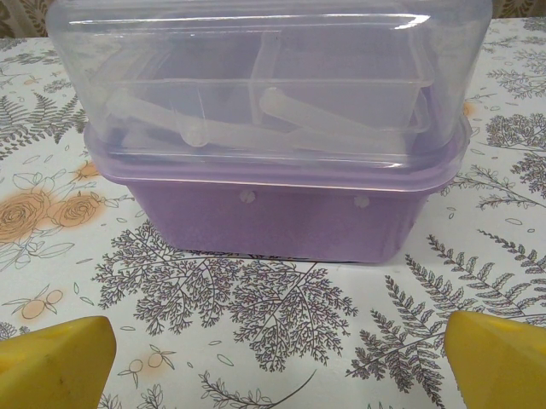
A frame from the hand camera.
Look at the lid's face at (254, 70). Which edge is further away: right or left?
left
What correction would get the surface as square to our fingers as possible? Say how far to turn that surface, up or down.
turn it up by 18°
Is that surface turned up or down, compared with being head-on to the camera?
down
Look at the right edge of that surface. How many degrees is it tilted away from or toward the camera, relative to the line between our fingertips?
toward by 7°
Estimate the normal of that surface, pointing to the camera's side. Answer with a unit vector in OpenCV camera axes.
[-0.12, 0.68, -0.72]
